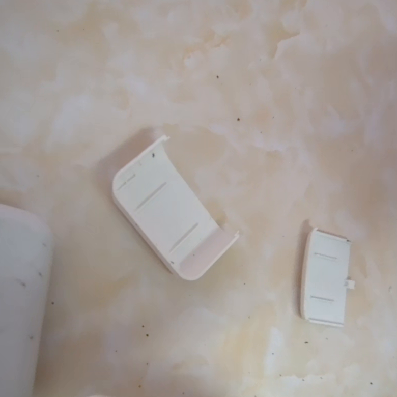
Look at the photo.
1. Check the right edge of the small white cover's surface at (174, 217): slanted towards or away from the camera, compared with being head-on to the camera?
away from the camera
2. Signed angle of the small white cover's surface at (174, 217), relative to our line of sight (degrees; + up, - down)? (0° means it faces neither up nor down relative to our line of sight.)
13
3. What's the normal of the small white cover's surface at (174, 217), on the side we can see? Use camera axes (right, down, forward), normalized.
[0.37, -0.26, -0.89]
